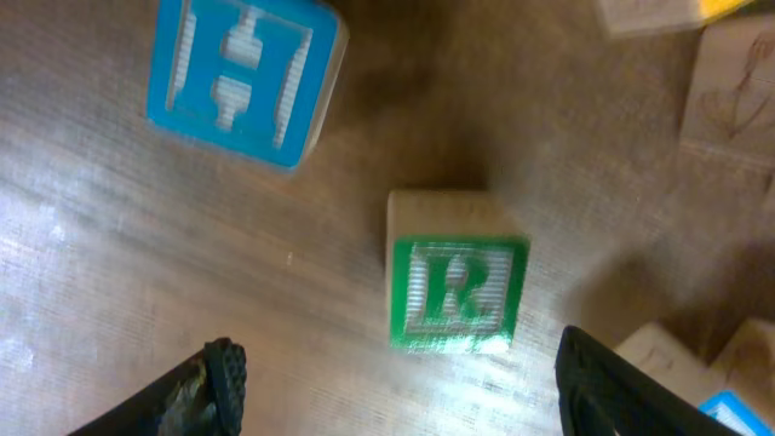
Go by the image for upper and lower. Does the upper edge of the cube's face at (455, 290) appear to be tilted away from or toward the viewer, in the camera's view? Toward
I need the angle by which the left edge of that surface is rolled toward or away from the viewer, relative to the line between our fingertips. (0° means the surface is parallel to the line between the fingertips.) Toward by 2 degrees
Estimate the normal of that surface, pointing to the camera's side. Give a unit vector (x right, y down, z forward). [0.03, 0.36, -0.93]
